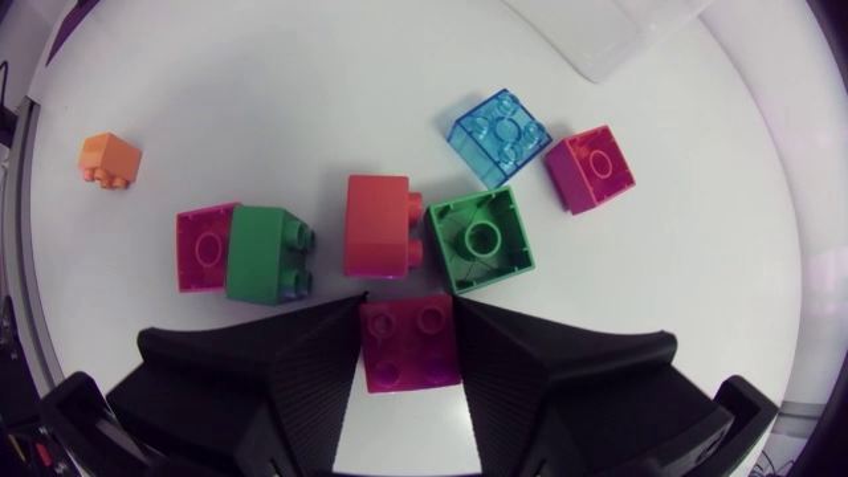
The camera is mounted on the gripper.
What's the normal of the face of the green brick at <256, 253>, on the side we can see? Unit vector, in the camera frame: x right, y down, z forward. [0.12, -0.14, -0.98]
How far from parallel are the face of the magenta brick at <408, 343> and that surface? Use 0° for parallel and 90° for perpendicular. 5°
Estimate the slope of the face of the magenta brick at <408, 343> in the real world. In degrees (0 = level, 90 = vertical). 5°
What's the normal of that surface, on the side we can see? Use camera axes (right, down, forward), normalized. [0.04, -0.17, -0.99]
